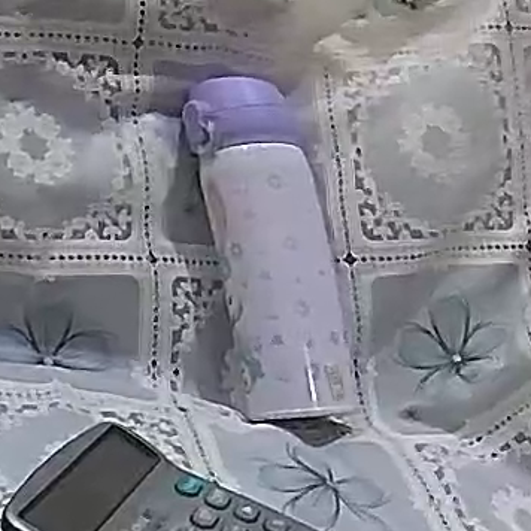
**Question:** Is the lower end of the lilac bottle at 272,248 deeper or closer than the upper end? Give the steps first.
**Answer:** Ends: lower 300,424; upper 233,75
Axis, upper to lower (right, down, forward): x=0.13, y=0.98, z=-0.15
Result: closer

